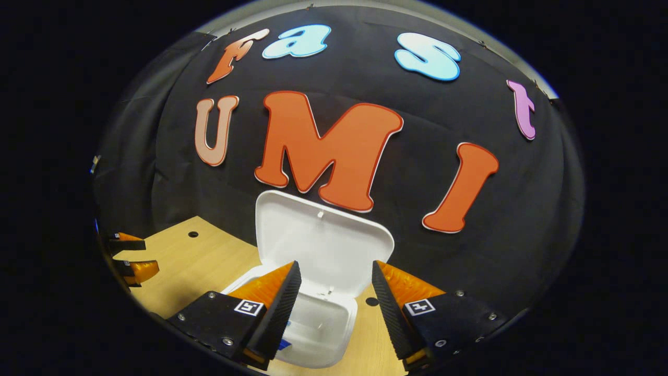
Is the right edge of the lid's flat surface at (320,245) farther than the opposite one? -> No
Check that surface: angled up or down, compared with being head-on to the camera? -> Down
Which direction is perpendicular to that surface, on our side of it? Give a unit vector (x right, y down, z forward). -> [-0.31, 0.27, -0.91]
